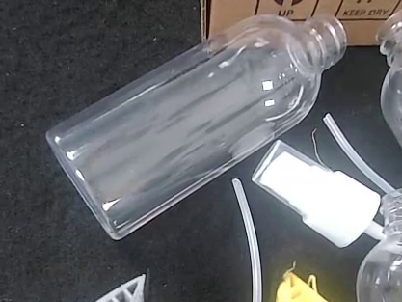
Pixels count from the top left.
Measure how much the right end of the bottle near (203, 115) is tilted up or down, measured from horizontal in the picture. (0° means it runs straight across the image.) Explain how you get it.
Ends: right (345, 34); left (76, 187)
Result: up by 30 degrees
